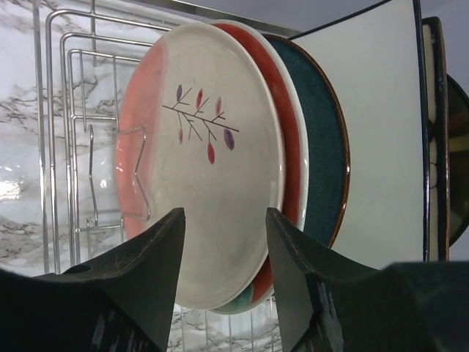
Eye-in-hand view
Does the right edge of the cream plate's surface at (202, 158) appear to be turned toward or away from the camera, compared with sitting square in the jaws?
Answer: Toward.
